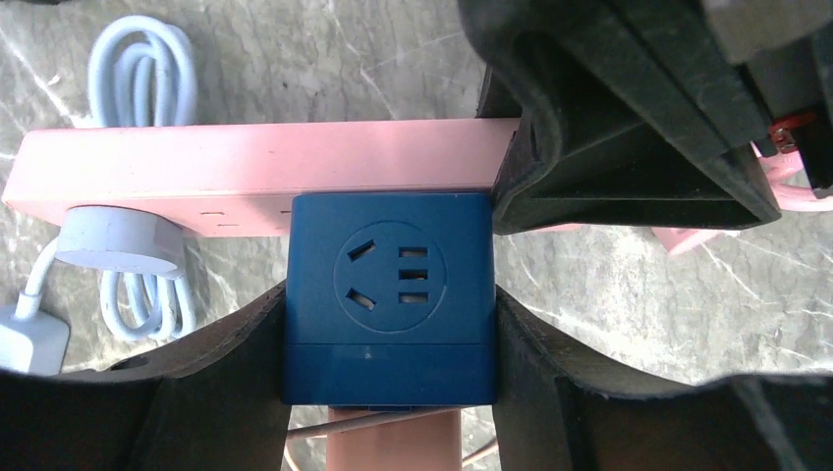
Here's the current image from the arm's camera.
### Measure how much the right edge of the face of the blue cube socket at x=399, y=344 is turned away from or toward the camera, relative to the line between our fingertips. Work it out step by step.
Normal (right, down, forward): x=-0.01, y=-0.22, z=-0.97
Line between the fingertips: x=1.00, y=0.01, z=0.00
Result: toward by 1 deg

